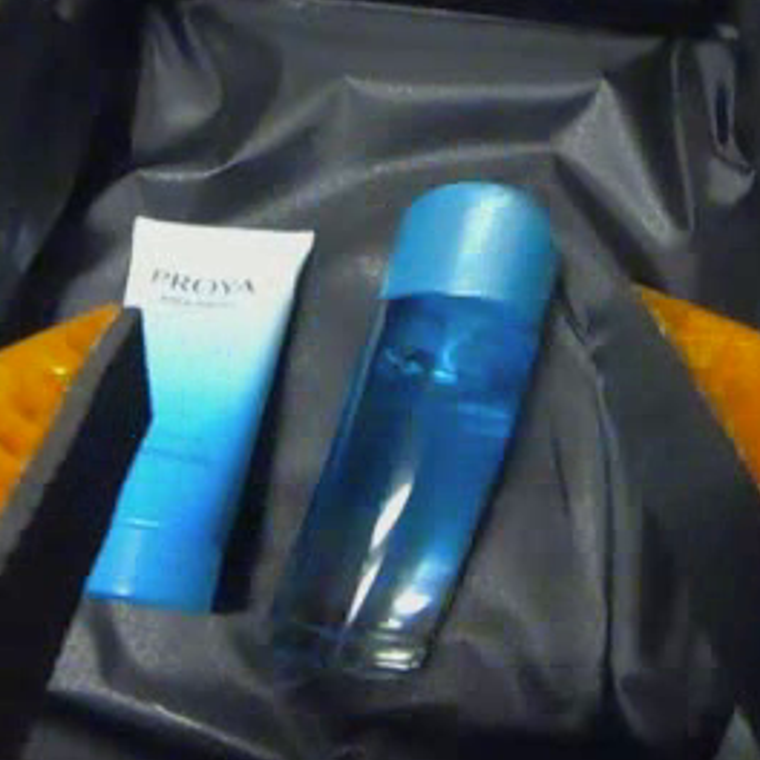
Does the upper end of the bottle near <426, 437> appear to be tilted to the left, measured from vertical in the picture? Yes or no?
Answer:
No.
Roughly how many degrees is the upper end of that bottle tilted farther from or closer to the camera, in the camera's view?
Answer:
0°.
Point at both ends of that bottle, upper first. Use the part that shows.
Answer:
<497, 185> and <342, 677>
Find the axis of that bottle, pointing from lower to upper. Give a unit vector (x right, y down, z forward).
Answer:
x=0.26, y=-0.97, z=0.05
